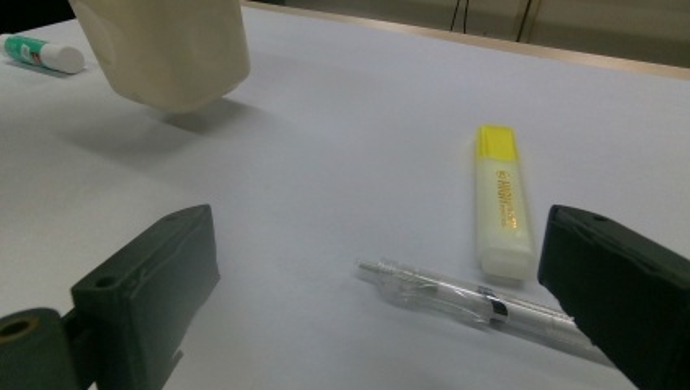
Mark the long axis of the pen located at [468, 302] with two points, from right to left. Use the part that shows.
[612, 346] and [357, 268]
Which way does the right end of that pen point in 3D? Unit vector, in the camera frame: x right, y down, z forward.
[0.92, 0.22, -0.32]
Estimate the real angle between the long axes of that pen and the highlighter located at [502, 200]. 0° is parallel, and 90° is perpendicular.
83 deg
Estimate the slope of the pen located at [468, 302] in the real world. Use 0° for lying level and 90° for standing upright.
2 deg
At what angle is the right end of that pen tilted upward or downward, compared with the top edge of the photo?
Down by 17 deg
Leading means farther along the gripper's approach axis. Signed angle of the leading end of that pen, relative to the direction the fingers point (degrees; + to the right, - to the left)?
-68
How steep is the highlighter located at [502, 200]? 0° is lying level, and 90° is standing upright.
0 deg
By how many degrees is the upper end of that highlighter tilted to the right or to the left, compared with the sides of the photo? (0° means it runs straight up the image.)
Left by 4 deg
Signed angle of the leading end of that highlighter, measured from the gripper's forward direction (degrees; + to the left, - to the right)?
-17
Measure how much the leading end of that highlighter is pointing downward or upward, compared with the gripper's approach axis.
Up by 24 deg
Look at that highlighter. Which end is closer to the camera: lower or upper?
Lower
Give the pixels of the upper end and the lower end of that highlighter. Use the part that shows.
[496, 123] and [508, 278]
